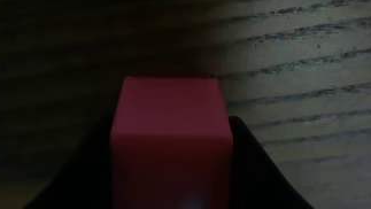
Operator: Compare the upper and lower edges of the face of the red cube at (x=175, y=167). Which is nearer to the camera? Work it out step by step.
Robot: Normal (right, down, forward): (0.05, 0.43, -0.90)
Result: The upper edge
